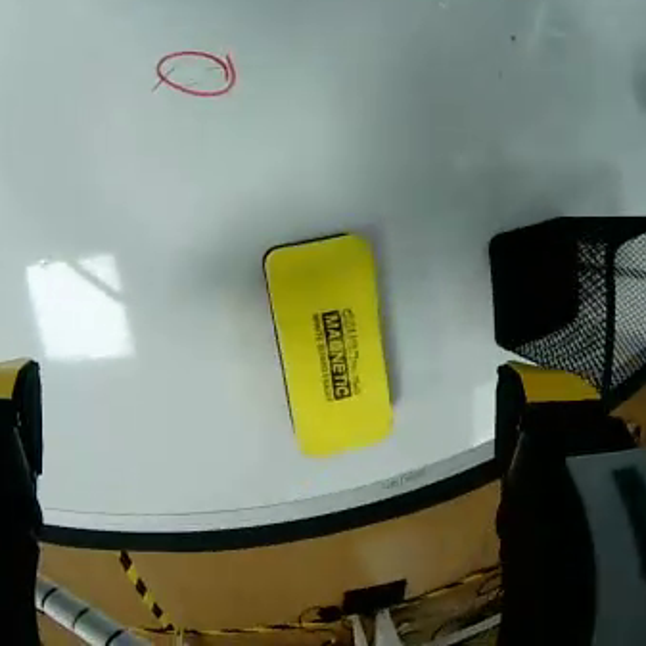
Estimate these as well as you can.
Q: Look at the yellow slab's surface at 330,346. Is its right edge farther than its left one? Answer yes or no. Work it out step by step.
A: Normal (right, down, forward): [0.16, 0.23, -0.96]
Result: yes
